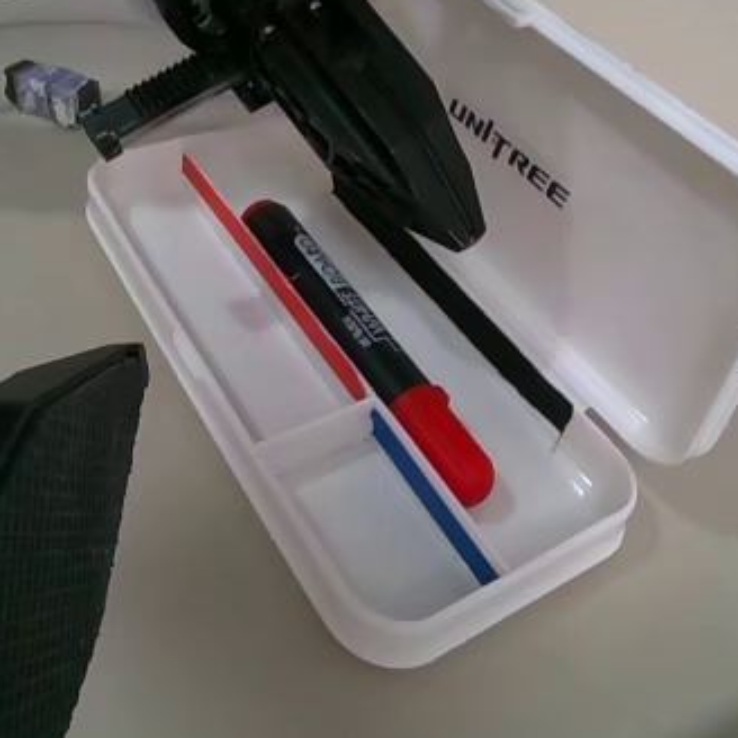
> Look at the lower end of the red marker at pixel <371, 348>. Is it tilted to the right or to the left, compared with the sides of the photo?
To the right.
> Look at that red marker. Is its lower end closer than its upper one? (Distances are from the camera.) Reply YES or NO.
YES
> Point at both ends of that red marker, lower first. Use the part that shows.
<489, 495> and <255, 202>
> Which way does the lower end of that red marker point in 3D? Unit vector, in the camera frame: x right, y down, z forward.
x=0.54, y=0.68, z=-0.49
